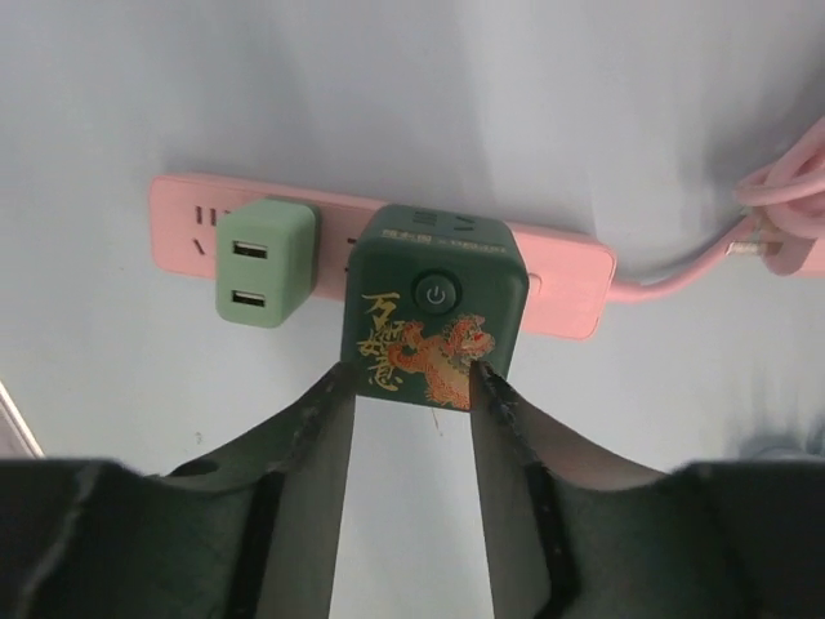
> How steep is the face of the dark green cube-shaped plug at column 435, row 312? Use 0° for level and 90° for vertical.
10 degrees
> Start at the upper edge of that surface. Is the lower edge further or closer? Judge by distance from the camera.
further
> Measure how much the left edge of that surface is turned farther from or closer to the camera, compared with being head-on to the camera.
11 degrees farther
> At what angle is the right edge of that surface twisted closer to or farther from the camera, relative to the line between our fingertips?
12 degrees closer
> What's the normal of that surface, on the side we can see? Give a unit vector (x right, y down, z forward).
(-0.22, 0.24, -0.94)
